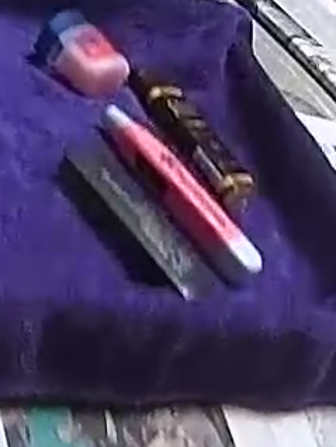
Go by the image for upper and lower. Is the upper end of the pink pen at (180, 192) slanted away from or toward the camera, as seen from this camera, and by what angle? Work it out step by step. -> Ends: upper (105, 108); lower (253, 279)
Axis, lower to upper (right, down, forward): x=-0.64, y=-0.73, z=0.25
Result: 16 degrees away
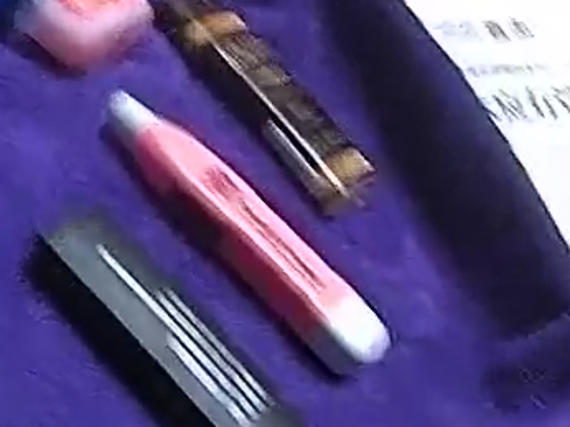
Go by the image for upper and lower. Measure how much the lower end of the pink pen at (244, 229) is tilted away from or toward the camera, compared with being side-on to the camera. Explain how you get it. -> Ends: lower (373, 365); upper (109, 98)
Axis, upper to lower (right, down, forward): x=0.72, y=0.69, z=-0.12
Result: 8 degrees toward
